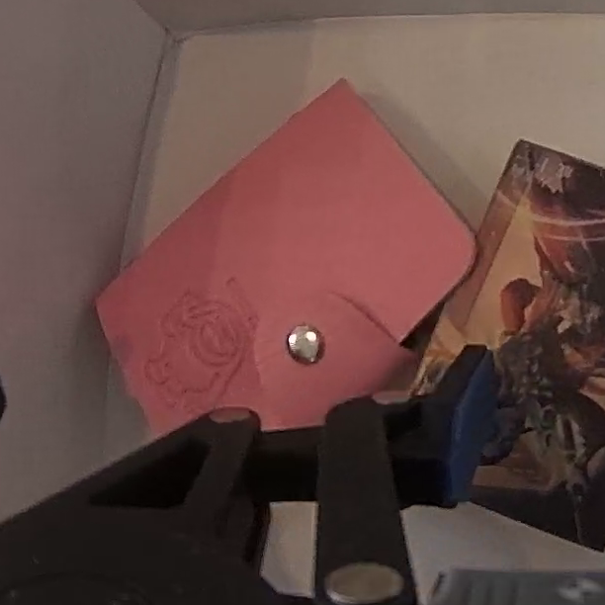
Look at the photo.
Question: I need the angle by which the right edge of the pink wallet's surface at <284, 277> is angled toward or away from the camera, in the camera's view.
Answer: 28 deg toward the camera

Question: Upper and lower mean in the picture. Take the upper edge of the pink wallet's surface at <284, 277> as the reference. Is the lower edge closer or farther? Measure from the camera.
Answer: Closer

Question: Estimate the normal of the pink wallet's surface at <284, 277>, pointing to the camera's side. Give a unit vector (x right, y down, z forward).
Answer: [-0.43, -0.21, -0.88]

